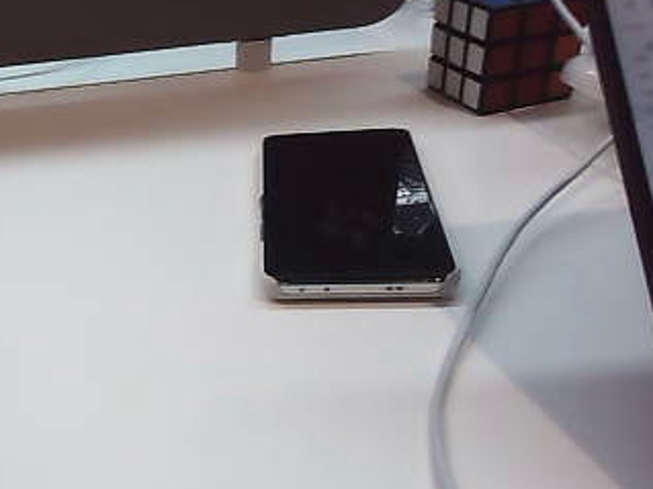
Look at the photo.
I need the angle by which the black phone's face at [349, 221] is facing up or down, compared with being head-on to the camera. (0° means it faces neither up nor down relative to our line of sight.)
up by 64 deg
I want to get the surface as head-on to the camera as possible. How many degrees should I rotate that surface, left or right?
turn it left by 5 deg
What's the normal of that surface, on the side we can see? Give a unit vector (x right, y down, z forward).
x=0.03, y=-0.89, z=-0.46
